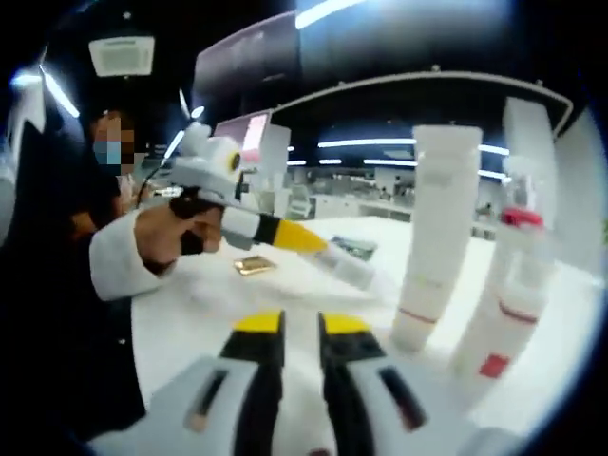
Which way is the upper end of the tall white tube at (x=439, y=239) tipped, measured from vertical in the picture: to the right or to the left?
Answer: To the right
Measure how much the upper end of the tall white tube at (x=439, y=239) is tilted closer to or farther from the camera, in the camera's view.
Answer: Closer to the camera by 8 degrees
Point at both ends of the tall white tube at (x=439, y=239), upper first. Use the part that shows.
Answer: (x=443, y=125) and (x=405, y=349)
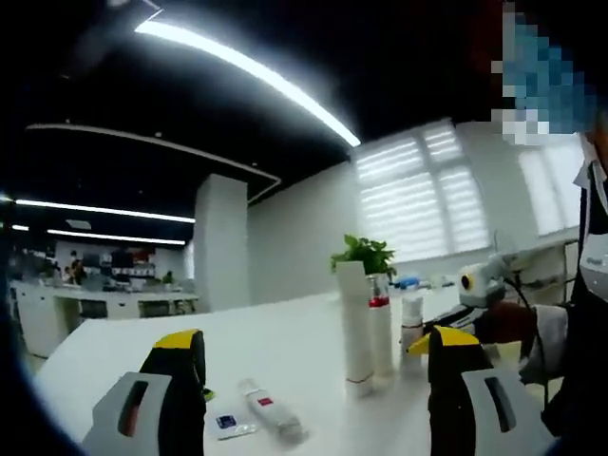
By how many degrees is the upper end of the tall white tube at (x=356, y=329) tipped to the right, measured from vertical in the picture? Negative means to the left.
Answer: -4
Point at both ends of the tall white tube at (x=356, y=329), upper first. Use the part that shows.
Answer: (x=350, y=261) and (x=359, y=396)
